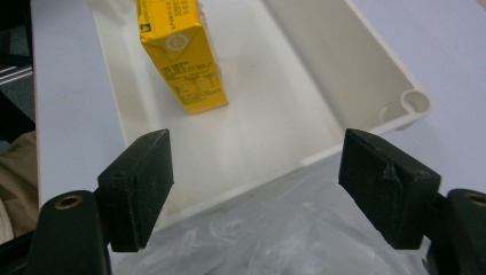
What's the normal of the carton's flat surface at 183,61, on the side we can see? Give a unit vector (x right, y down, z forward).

[0.25, 0.88, -0.40]

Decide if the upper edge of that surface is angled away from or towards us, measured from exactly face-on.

towards us

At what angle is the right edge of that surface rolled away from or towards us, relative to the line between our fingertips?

14° away from us

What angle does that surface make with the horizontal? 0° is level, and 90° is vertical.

89°

